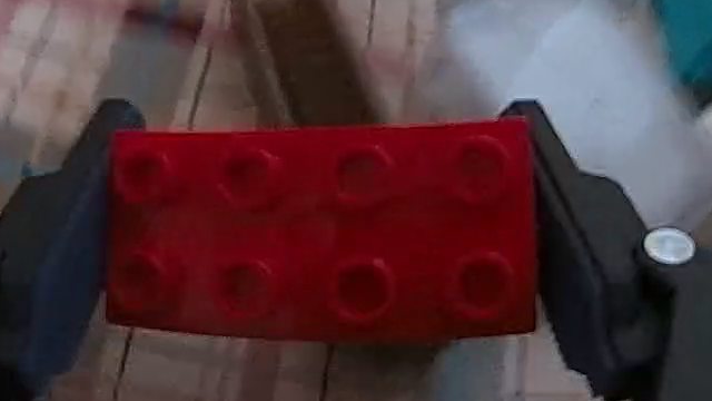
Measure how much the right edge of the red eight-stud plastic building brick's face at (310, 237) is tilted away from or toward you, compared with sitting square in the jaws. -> toward me by 10°
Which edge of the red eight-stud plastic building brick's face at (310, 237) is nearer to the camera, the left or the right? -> the right edge
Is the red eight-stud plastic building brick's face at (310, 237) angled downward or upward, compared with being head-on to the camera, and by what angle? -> downward by 4°
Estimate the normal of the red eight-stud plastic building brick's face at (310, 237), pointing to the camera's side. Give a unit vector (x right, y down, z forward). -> x=-0.11, y=0.01, z=-0.99
